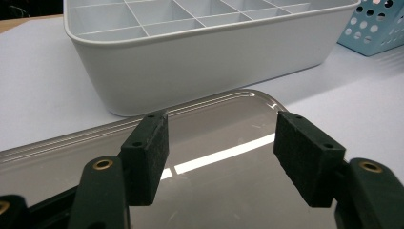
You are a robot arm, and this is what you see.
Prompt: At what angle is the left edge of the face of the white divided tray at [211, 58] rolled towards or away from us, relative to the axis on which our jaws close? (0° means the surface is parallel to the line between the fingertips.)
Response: 25 deg towards

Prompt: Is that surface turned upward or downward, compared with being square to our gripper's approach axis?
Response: Down

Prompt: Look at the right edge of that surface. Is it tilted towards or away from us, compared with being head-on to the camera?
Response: Away

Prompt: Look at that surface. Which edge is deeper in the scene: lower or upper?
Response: Lower

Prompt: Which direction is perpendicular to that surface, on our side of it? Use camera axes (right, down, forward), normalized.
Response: [0.42, 0.70, -0.58]

